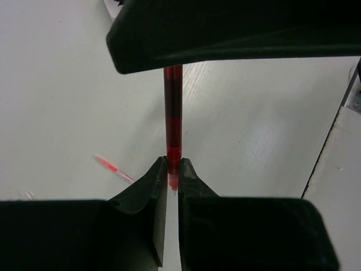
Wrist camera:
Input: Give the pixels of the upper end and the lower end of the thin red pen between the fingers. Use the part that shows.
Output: 174,65 and 173,190
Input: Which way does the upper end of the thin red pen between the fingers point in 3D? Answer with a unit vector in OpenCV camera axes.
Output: (0.02, -0.83, -0.56)
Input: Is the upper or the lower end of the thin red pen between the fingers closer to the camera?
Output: The upper end.
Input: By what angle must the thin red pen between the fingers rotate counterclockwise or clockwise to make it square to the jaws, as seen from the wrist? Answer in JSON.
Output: {"turn": "CCW", "degrees": 2}
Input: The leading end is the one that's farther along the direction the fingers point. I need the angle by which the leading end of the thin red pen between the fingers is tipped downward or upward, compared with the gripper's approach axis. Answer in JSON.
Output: {"direction": "up", "degrees": 74}
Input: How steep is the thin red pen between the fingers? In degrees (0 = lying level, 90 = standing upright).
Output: 38 degrees.
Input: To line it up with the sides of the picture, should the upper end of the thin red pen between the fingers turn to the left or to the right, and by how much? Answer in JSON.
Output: {"turn": "none", "degrees": 0}
